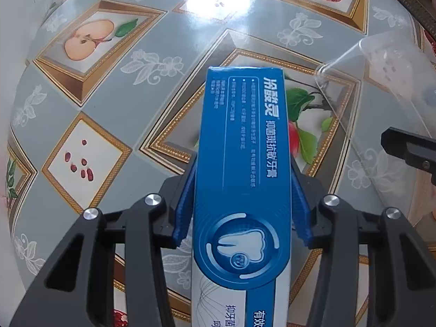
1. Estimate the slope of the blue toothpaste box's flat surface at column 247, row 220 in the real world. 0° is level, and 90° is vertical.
8°
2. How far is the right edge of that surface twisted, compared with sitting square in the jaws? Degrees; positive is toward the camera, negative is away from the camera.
5
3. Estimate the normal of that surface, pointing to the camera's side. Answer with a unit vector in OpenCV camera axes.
x=-0.16, y=-0.12, z=-0.98
